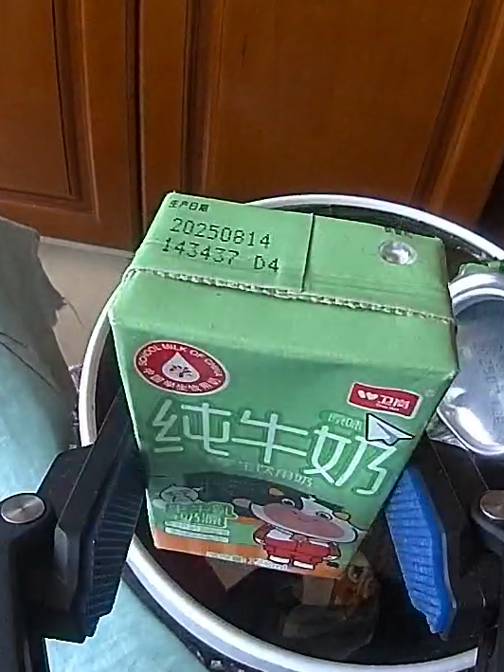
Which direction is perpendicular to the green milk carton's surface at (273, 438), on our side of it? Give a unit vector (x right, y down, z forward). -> [-0.16, 0.72, -0.68]
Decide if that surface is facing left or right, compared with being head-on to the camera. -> Left
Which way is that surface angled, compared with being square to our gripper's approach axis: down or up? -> Down
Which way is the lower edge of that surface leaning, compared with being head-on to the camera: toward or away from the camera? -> Away
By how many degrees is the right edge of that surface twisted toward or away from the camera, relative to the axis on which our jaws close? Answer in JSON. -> {"direction": "toward", "degrees": 9}
